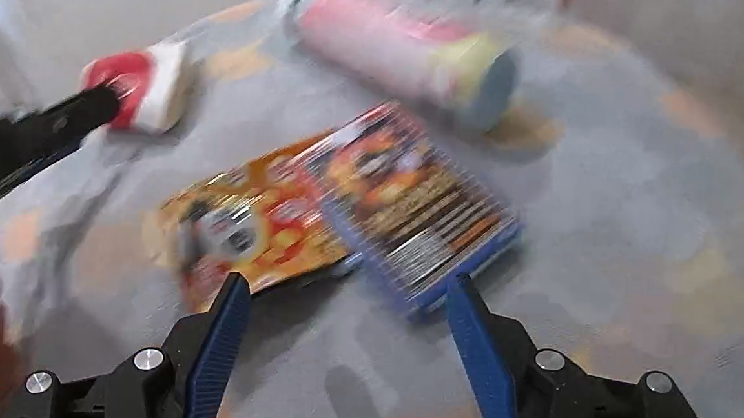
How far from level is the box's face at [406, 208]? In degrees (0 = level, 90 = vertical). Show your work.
Normal (right, down, forward): (-0.17, -0.49, -0.85)
Up: (-0.10, -0.56, -0.82)
Result: 6°
